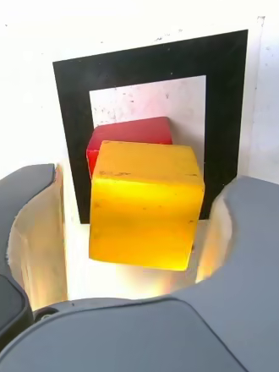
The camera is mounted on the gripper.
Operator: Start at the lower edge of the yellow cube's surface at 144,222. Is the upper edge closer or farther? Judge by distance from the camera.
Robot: closer
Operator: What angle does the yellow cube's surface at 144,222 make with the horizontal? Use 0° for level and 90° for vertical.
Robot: 2°
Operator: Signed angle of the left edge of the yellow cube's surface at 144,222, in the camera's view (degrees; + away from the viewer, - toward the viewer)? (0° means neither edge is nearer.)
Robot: 0
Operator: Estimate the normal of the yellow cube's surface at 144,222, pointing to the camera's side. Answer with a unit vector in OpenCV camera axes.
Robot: [0.00, 0.42, -0.91]
